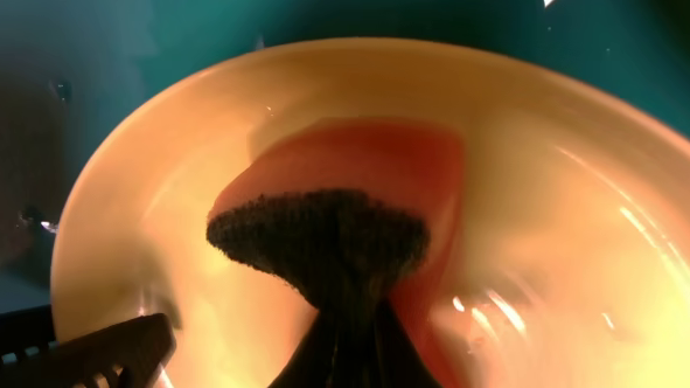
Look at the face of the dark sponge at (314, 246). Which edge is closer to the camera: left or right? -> right
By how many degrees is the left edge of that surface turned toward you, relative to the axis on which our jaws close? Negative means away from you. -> -13
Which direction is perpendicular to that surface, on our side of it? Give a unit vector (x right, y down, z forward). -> x=-0.26, y=0.06, z=-0.96
